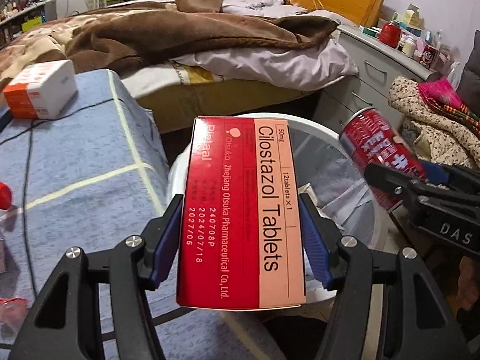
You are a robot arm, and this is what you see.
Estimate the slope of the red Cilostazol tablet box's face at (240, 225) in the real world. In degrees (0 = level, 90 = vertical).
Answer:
12 deg
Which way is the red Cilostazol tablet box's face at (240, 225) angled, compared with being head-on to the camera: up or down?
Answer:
Up
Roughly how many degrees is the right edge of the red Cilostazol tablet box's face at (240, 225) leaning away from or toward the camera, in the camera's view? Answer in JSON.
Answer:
{"direction": "away", "degrees": 2}
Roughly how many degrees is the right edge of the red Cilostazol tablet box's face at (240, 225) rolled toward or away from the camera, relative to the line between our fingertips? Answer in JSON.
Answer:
{"direction": "away", "degrees": 1}
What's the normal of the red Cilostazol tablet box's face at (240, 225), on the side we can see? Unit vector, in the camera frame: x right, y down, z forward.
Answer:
[0.04, -0.42, -0.91]
